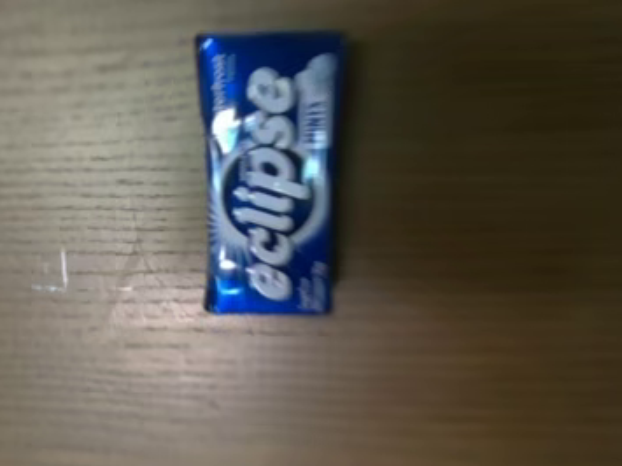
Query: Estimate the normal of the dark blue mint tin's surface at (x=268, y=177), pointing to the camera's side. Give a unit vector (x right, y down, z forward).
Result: [0.06, 0.20, -0.98]
